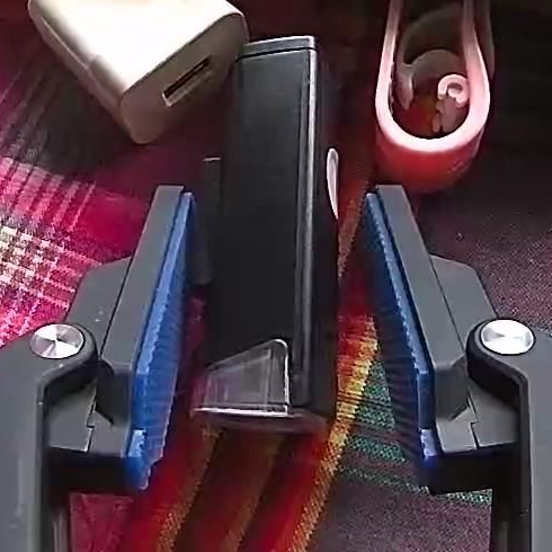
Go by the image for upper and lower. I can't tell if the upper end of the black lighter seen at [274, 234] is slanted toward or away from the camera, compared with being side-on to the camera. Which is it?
away
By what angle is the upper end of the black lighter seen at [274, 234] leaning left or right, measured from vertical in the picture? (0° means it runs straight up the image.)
right by 2 degrees
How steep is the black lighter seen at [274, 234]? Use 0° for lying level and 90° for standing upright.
5 degrees
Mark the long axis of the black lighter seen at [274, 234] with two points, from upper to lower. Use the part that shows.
[280, 35] and [267, 432]
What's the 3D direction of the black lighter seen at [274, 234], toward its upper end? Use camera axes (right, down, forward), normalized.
x=0.03, y=-0.97, z=0.24
